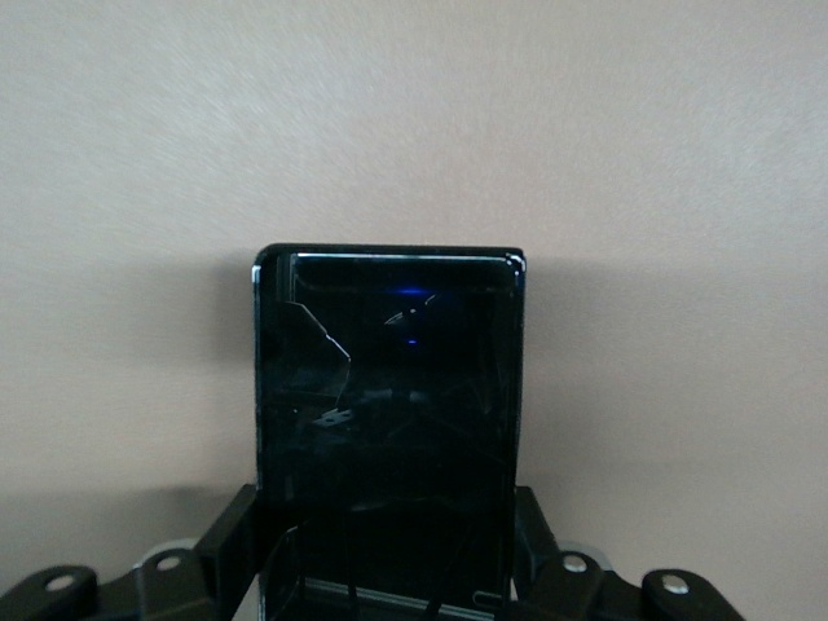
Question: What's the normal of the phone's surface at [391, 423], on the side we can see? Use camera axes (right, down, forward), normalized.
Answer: [-0.06, 0.10, -0.99]

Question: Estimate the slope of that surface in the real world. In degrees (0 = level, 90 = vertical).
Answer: 13°

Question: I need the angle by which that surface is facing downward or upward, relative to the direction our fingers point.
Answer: 2° down

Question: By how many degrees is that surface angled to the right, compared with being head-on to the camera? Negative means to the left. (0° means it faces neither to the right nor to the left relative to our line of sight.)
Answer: -6

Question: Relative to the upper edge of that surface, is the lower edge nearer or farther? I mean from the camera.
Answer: Farther

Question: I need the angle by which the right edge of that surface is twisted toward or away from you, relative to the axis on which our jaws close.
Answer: 3° toward

